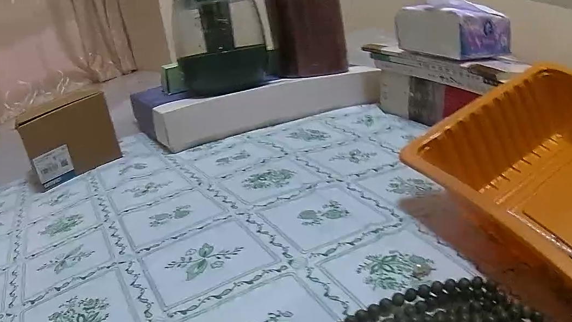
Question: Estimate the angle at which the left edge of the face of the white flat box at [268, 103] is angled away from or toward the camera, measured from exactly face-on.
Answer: Toward the camera by 24°.

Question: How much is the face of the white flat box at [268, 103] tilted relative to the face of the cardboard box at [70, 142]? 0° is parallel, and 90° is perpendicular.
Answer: 11°.

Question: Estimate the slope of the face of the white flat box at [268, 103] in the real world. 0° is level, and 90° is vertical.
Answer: 80°.

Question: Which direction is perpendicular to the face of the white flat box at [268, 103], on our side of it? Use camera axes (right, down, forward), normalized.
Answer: x=0.44, y=0.11, z=-0.89

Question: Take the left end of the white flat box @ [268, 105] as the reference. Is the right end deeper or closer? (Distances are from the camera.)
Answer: Deeper.

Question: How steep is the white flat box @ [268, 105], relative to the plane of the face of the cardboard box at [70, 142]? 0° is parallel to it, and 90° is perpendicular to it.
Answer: 9°.

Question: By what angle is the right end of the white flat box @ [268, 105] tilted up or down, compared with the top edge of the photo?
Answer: Up by 13°.

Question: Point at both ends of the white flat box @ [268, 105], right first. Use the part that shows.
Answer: [382, 86] and [156, 137]

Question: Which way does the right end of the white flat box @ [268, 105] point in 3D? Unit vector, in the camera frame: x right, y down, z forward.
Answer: x=0.88, y=-0.26, z=0.40

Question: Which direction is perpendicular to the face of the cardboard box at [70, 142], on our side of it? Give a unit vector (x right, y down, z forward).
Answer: x=0.59, y=0.17, z=-0.79

